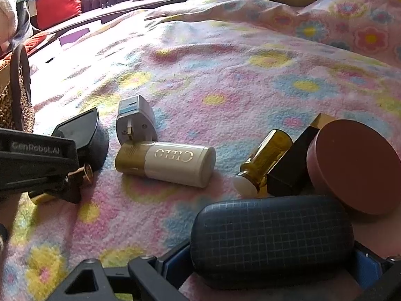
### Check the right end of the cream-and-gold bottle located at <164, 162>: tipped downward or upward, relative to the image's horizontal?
downward

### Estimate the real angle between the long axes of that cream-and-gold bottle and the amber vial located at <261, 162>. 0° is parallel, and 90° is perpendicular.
75°

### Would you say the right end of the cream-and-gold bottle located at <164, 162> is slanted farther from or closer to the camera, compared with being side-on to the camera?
closer to the camera

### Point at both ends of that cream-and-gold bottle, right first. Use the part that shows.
<214, 170> and <116, 154>

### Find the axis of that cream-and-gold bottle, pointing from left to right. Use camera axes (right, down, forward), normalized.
(0.88, 0.12, -0.46)

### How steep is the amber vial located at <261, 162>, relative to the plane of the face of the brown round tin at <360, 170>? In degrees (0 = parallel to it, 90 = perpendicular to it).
4°

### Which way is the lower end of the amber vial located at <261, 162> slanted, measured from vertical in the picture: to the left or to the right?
to the left

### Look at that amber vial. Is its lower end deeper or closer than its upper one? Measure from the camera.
closer

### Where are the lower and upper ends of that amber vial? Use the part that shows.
<239, 194> and <283, 131>

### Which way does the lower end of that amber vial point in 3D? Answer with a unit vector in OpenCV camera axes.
(-0.60, 0.69, -0.40)

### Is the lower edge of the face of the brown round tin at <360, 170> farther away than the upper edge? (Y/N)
N

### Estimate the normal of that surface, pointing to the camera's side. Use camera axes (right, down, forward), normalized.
(0.04, -0.55, -0.83)

